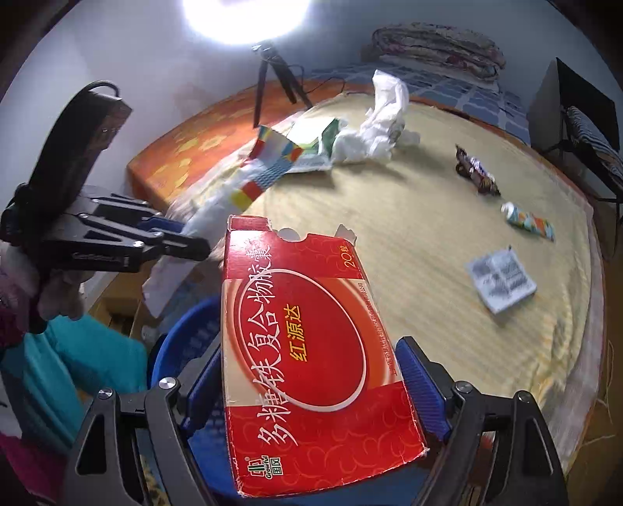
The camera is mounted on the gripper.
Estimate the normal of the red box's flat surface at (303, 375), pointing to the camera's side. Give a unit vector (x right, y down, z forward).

(0.21, -0.72, -0.67)

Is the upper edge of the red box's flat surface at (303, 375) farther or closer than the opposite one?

Farther

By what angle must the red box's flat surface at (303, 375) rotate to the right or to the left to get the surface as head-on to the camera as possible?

Turn it 11 degrees to the left

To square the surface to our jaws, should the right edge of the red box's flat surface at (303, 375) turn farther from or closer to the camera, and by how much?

Turn it 12 degrees closer to the camera

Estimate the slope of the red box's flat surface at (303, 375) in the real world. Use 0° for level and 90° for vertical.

23 degrees

